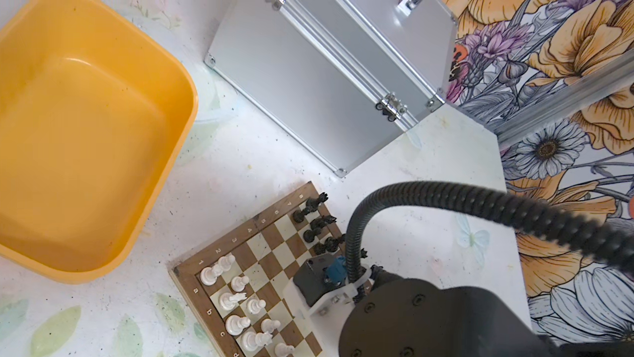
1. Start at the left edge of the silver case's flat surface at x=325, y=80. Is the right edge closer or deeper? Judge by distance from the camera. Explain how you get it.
Normal (right, down, forward): x=-0.23, y=0.67, z=-0.70
Result: closer
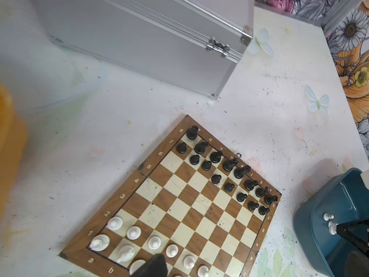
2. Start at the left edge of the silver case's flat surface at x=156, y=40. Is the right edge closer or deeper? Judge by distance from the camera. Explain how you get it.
Normal (right, down, forward): x=-0.16, y=0.92, z=-0.37
Result: closer
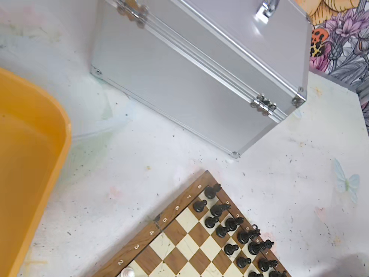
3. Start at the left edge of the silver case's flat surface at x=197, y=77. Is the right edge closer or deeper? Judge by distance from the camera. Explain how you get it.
Normal (right, down, forward): x=-0.26, y=0.75, z=-0.61
Result: closer
